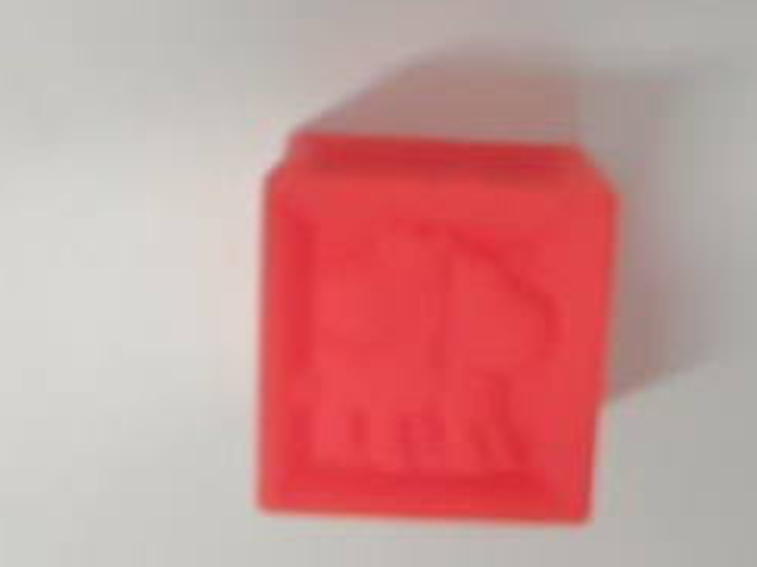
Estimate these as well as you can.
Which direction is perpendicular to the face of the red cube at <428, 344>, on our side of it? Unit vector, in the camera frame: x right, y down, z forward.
(-0.02, 0.18, -0.98)
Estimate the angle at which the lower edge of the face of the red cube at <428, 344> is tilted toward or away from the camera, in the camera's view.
Away by 12 degrees.
